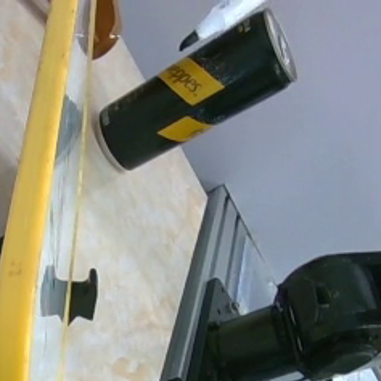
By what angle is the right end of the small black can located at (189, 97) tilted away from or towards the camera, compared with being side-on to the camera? 14 degrees towards
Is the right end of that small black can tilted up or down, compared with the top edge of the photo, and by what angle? 31 degrees up
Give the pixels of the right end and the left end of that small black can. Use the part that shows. (286, 39) and (102, 148)
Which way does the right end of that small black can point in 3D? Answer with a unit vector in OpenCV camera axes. (0.87, -0.41, -0.29)
